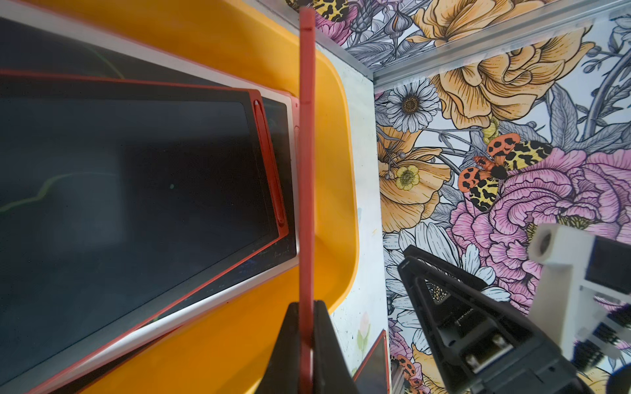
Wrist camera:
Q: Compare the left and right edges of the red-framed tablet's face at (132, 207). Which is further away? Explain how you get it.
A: Normal (right, down, forward): (0.77, -0.03, -0.64)
Result: the right edge
